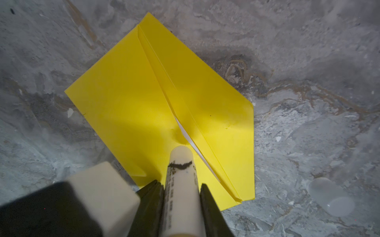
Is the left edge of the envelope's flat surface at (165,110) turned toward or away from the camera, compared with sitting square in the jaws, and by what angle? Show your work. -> Normal (right, down, forward): x=-0.04, y=0.32, z=-0.95
Line between the fingertips: x=1.00, y=0.00, z=0.08
Result: 7° away from the camera
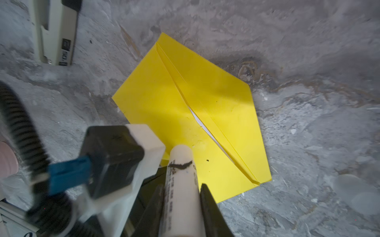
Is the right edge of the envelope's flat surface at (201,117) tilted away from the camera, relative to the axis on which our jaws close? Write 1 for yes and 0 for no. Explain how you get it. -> Normal (right, down, forward): x=-0.24, y=0.24, z=-0.94
Line between the fingertips: x=1.00, y=0.00, z=0.08
Result: 0
